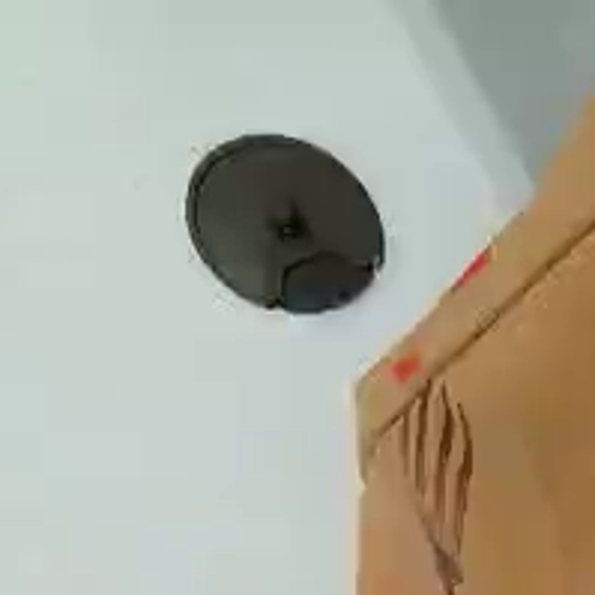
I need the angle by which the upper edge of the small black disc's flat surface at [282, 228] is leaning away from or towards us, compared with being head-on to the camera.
25 degrees away.
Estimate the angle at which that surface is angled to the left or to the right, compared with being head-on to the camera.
10 degrees left.
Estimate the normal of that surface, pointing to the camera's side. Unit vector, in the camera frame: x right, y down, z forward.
x=-0.17, y=-0.37, z=-0.92
